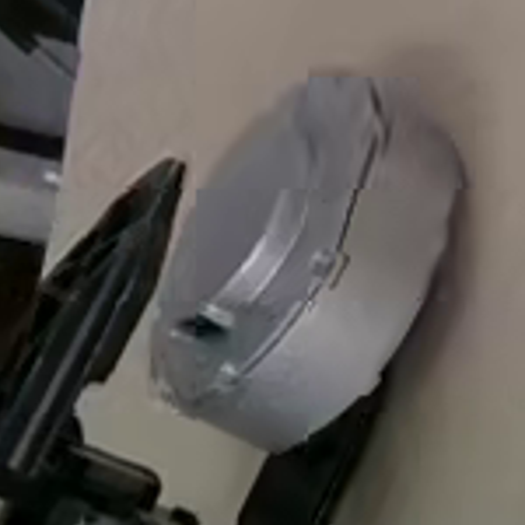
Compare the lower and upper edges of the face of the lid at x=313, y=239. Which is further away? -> upper
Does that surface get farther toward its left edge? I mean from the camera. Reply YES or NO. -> YES
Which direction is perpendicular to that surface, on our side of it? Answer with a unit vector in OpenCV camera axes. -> (-0.77, -0.39, -0.50)
